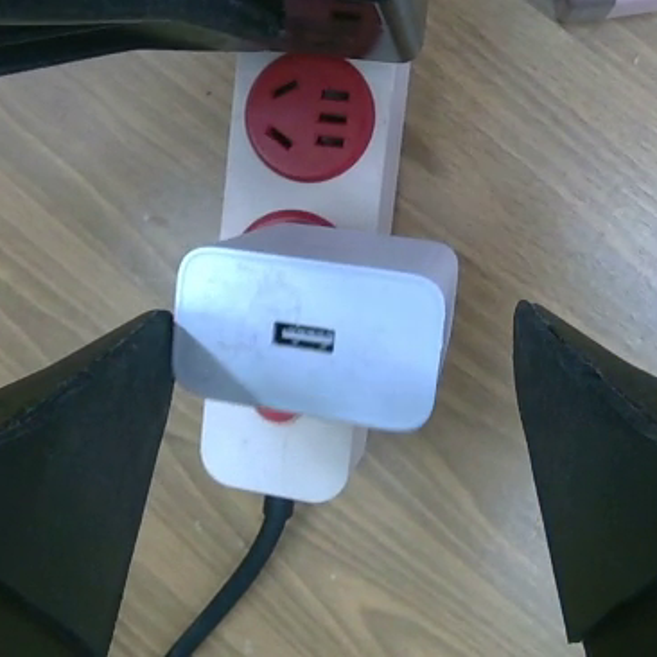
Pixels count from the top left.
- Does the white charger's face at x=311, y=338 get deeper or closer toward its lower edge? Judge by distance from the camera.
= deeper
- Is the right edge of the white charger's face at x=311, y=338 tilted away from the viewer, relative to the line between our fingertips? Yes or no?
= no
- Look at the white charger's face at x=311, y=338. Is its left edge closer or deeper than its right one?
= deeper
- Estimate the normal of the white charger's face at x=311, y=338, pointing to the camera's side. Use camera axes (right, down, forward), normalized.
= x=-0.22, y=0.21, z=-0.95
